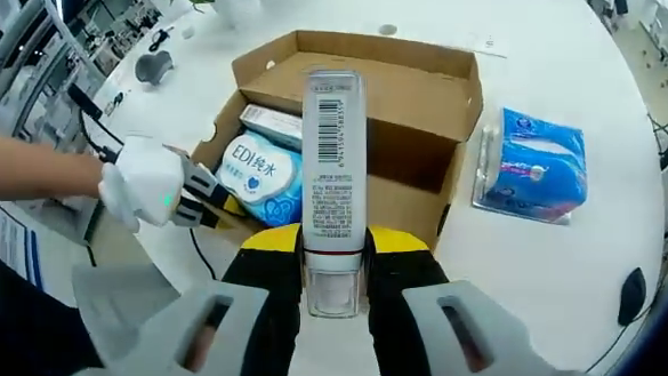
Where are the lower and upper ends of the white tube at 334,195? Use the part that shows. 334,317 and 333,71
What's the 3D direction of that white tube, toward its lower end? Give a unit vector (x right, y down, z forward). [0.00, 0.98, 0.18]
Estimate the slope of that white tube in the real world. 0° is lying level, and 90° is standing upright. 30 degrees.
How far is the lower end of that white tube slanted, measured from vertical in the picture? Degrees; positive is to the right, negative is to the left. 0
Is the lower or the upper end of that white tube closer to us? Upper.
